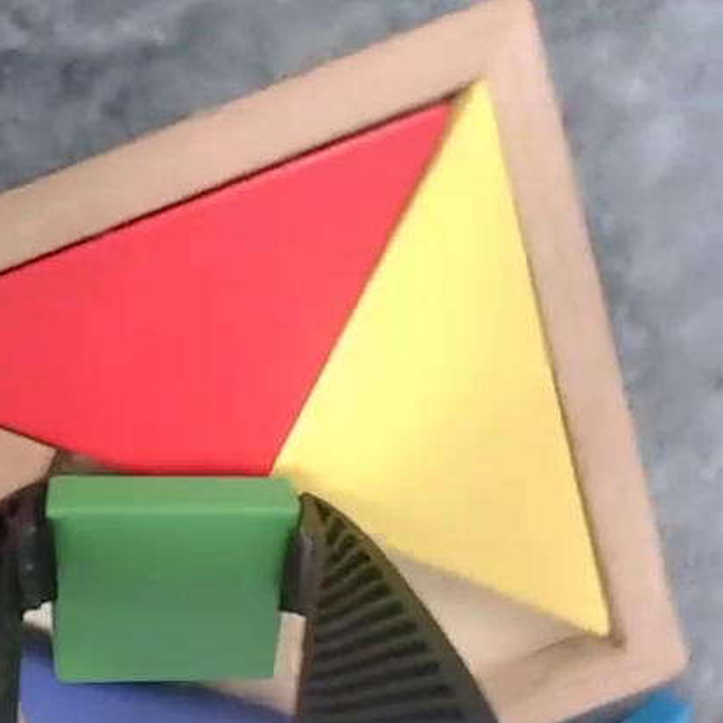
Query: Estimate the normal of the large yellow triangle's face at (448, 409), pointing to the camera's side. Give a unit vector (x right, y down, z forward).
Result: [0.31, 0.22, -0.93]
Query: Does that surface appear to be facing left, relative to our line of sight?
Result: No
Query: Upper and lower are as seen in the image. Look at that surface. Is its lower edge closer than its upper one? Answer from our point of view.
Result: No
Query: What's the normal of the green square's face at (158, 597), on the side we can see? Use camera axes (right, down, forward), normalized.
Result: [0.25, 0.38, -0.89]
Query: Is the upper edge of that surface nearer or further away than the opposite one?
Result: Nearer
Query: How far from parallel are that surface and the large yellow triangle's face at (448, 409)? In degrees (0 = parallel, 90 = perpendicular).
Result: 10°
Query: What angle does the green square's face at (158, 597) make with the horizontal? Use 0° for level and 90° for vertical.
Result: 9°
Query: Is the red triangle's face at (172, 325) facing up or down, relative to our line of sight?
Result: Down
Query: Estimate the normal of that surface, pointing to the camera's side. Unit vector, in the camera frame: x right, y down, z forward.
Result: [0.30, 0.21, -0.93]
